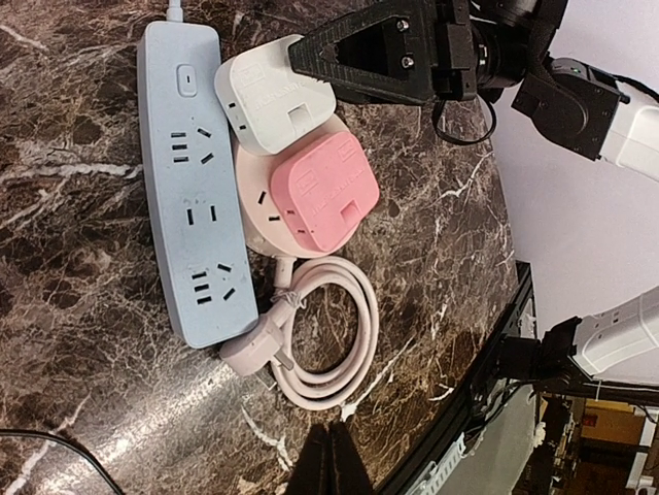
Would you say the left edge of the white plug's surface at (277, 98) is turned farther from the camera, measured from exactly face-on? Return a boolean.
false
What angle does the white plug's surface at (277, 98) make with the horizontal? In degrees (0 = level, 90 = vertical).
14°
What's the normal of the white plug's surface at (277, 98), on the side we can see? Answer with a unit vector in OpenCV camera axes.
x=0.61, y=0.21, z=-0.76
